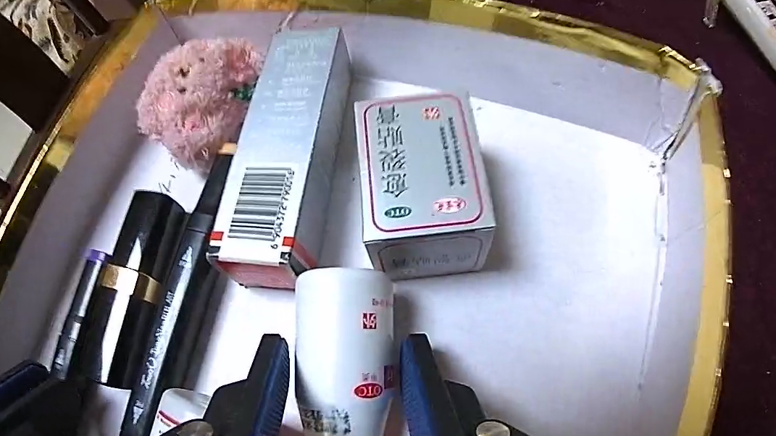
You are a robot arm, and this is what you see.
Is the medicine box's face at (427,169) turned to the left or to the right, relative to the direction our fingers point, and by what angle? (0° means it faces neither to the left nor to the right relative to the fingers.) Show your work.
Normal (right, down, forward): (-0.10, -0.39, -0.91)
Fingers: (-0.10, -0.21, 0.97)
Result: Left by 14 degrees.
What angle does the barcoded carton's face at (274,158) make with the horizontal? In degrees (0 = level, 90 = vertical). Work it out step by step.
Normal (right, down, forward): (-0.13, -0.41, -0.90)
Up: (-0.10, -0.40, -0.91)
Result: 2 degrees.
